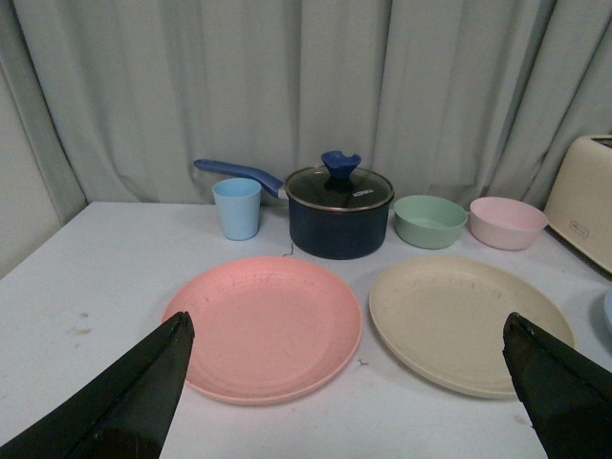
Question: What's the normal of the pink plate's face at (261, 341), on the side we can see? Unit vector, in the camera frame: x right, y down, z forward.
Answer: [0.01, -0.86, -0.51]

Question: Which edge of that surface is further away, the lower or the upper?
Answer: Upper.

